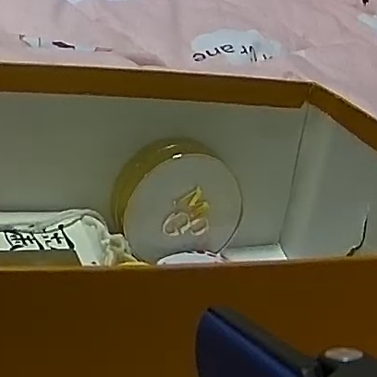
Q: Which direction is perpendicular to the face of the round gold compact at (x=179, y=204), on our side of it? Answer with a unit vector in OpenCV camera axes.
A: (0.37, 0.31, -0.88)
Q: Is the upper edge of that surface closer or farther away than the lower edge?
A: closer
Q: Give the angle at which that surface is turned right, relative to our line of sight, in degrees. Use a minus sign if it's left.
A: 22
